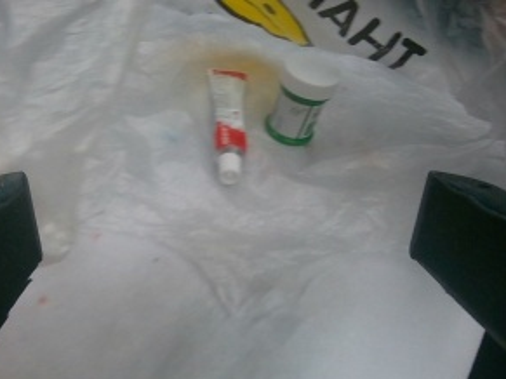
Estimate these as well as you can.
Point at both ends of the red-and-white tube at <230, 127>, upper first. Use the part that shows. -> <227, 69> and <232, 183>
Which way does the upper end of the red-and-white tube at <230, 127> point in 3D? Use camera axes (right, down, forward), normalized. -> (-0.07, -0.73, 0.68)
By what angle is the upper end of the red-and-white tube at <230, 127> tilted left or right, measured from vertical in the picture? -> Left by 2 degrees
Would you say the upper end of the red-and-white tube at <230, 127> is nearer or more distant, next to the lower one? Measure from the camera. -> More distant
